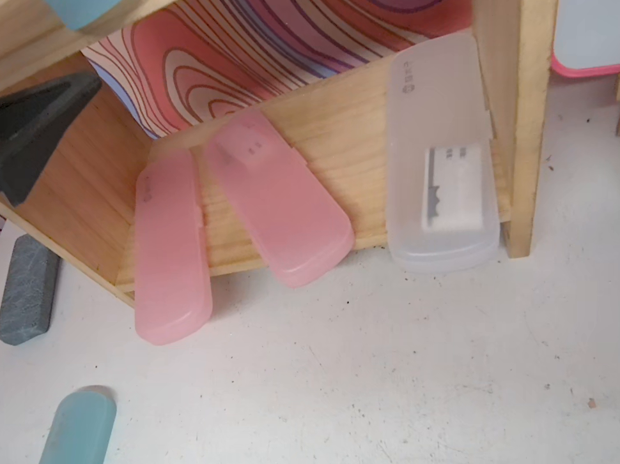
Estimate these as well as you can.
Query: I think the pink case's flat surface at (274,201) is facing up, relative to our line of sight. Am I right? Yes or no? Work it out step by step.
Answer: Normal (right, down, forward): (-0.37, -0.54, -0.75)
Result: Yes.
